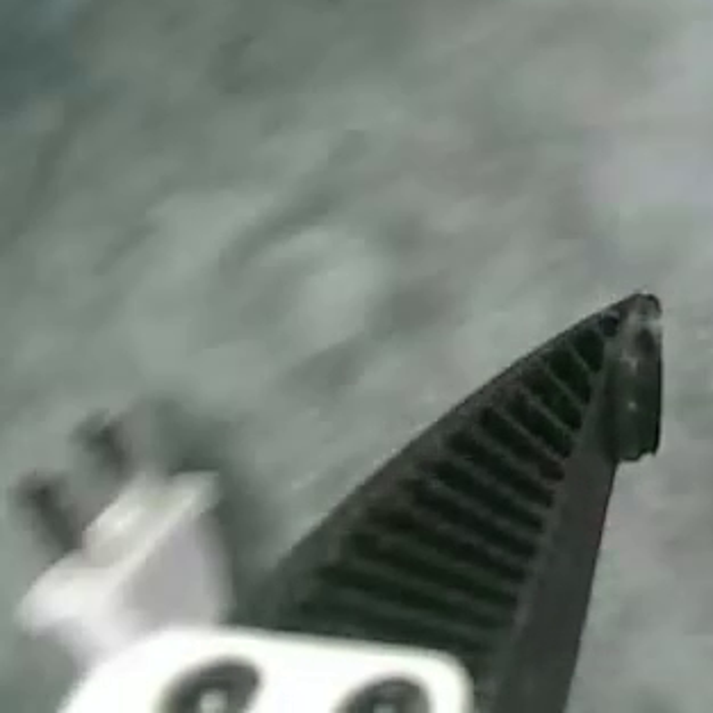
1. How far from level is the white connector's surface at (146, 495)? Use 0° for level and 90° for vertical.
3°
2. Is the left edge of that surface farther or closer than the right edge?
Farther
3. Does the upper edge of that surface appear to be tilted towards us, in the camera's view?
Yes
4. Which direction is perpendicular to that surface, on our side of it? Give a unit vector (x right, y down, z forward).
[-0.21, 0.20, -0.96]
